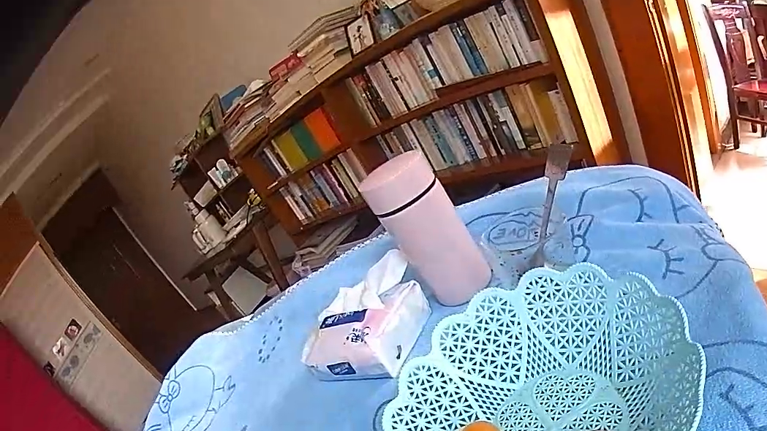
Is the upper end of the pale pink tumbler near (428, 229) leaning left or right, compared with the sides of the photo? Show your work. Ends: upper (385, 161); lower (471, 298)
Result: left
